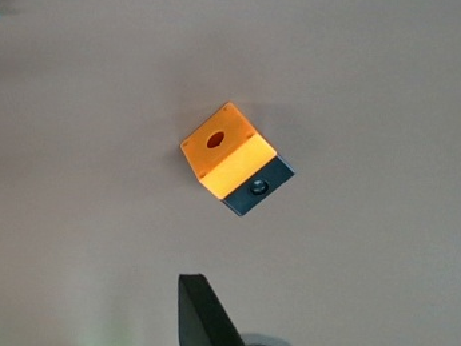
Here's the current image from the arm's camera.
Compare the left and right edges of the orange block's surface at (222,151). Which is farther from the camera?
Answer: The left edge.
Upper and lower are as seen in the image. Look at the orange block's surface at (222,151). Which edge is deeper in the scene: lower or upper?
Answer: The upper edge.
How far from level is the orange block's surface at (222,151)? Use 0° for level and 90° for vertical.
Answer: 90°.
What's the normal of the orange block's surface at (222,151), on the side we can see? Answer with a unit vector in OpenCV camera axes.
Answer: [-0.58, -0.56, -0.59]
